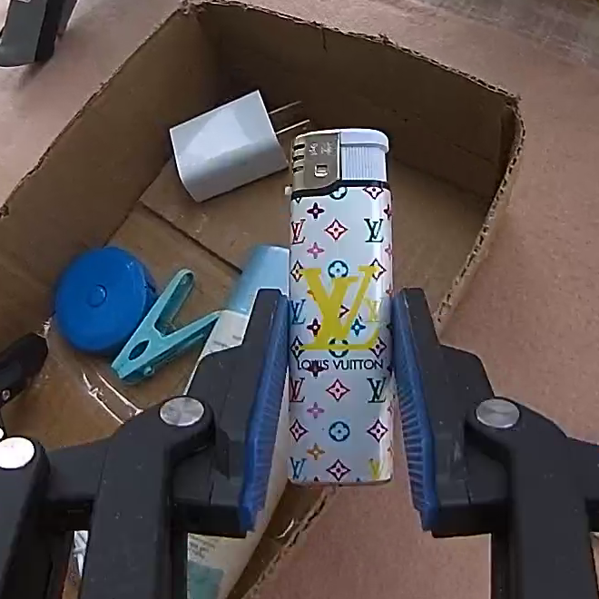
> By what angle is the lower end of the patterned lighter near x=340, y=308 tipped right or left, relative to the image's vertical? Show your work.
Ends: lower x=340, y=485; upper x=341, y=129
Result: 0 deg
